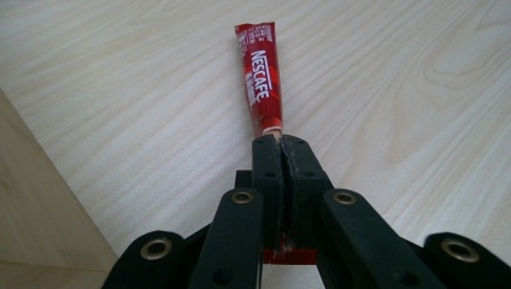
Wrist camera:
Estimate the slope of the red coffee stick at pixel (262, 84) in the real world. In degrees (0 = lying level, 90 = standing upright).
8°
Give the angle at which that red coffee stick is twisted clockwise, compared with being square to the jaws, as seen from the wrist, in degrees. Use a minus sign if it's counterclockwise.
-6
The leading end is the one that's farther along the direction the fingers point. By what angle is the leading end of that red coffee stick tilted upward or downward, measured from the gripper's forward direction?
upward by 51°
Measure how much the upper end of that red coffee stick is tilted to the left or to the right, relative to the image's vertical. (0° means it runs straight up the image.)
to the left by 6°
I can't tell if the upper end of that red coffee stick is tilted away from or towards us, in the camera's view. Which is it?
away from us
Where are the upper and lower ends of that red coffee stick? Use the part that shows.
(255, 23) and (268, 141)
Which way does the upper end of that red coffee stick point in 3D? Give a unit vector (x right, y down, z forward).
[-0.08, -0.94, 0.34]
